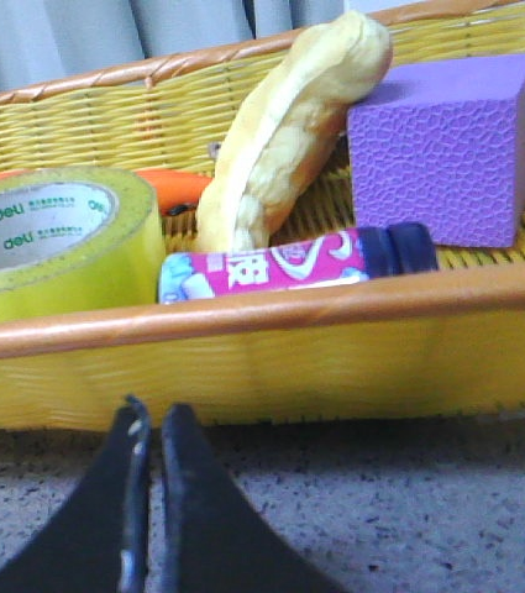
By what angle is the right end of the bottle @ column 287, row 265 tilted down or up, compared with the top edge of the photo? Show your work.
Ends: right column 434, row 245; left column 156, row 283
Result: 8° up
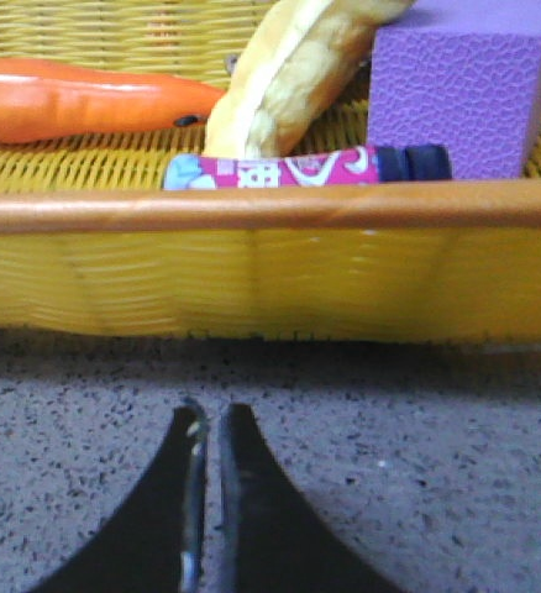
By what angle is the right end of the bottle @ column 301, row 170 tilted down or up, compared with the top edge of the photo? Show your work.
Ends: right column 451, row 162; left column 163, row 177
Result: 3° up
